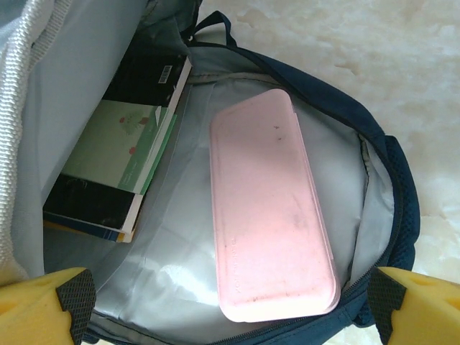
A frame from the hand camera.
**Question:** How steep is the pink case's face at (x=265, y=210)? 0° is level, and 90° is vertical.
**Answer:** 6°

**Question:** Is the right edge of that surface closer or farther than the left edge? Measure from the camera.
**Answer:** closer

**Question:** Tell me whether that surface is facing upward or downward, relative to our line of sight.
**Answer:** up

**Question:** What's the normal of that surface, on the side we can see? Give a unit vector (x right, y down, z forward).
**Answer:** [-0.34, -0.39, -0.86]

